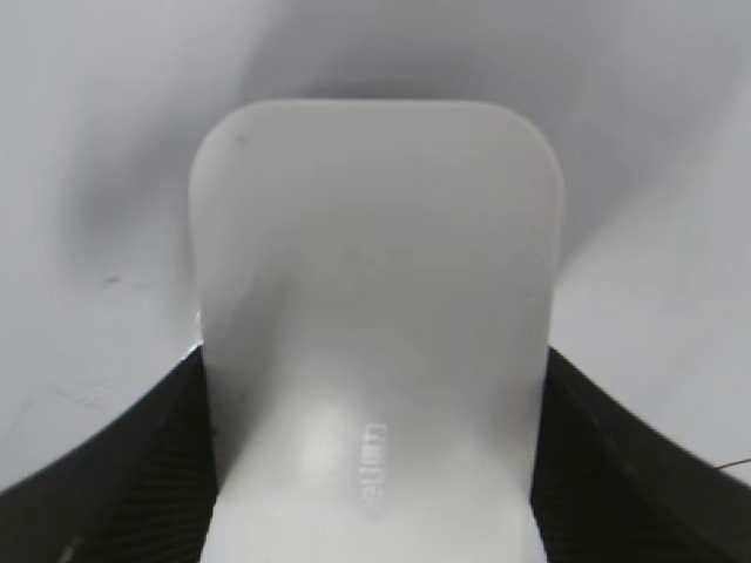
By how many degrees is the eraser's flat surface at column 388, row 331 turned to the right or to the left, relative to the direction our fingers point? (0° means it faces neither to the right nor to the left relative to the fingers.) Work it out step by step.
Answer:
Normal (right, down, forward): [-0.01, 0.26, -0.97]
Fingers: [-0.02, -0.45, 0.89]
Result: 2 deg left
